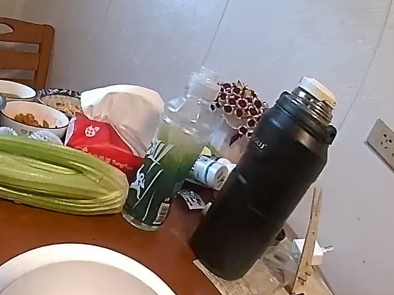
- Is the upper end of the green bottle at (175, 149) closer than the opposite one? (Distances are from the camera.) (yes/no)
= yes
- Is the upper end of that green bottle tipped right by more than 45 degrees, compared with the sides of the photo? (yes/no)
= no
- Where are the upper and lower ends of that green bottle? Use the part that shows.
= (211, 71) and (135, 226)
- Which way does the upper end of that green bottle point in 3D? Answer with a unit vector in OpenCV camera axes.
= x=0.48, y=-0.86, z=-0.18
